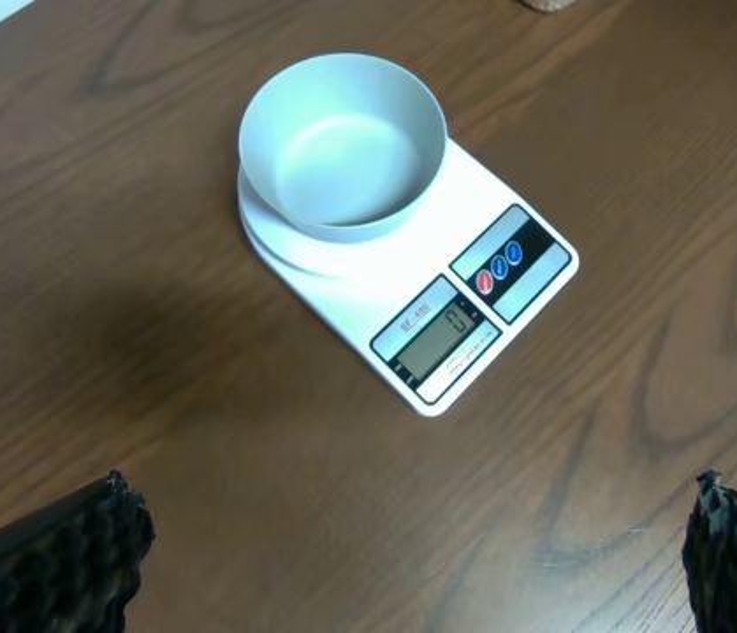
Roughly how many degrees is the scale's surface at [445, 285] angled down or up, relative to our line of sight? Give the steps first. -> Normal (right, down, forward): (0.03, -0.25, -0.97)
Result: Up by 18 degrees
